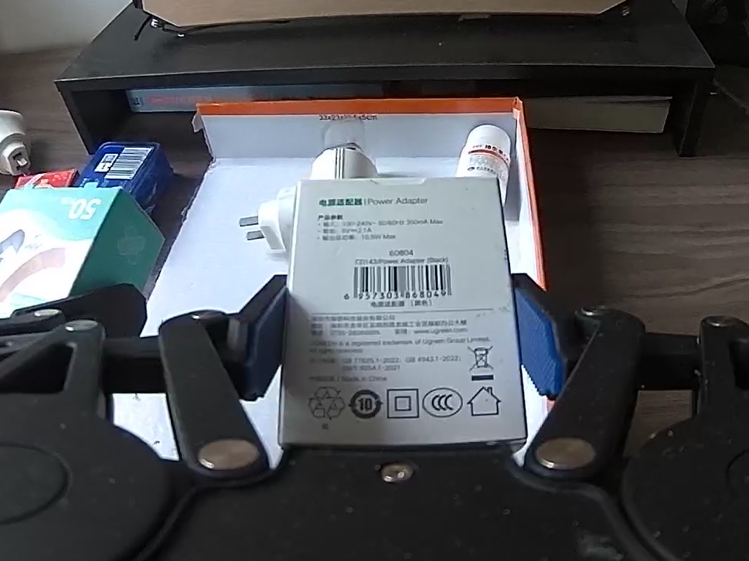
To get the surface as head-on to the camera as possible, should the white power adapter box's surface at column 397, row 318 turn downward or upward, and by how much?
Turn it 21° down
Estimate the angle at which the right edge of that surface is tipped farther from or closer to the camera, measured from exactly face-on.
1° closer
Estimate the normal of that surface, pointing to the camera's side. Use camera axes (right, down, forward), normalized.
[-0.04, -0.42, -0.91]
